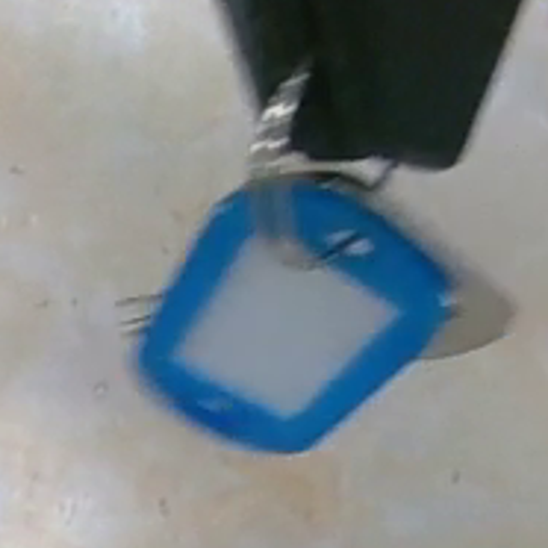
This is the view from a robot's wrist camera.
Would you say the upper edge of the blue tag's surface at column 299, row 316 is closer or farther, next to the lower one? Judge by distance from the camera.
closer
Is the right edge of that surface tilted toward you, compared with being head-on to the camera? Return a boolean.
true
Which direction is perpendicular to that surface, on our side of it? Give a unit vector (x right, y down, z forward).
[-0.13, 0.66, -0.74]
